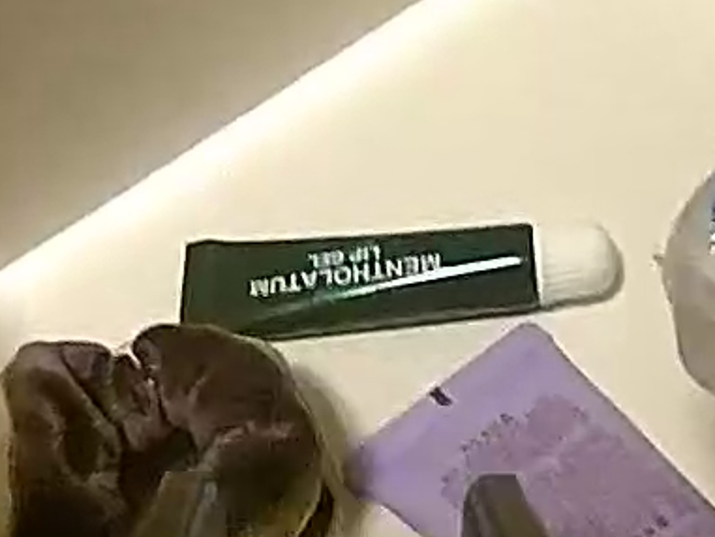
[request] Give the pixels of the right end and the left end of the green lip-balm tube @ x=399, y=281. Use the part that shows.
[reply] x=621, y=262 and x=176, y=298
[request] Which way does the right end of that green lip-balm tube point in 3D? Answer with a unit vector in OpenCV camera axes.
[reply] [0.99, -0.08, -0.09]
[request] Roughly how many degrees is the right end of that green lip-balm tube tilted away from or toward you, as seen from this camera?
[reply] toward by 4°
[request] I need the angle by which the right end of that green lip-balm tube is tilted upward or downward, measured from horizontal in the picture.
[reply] up by 5°
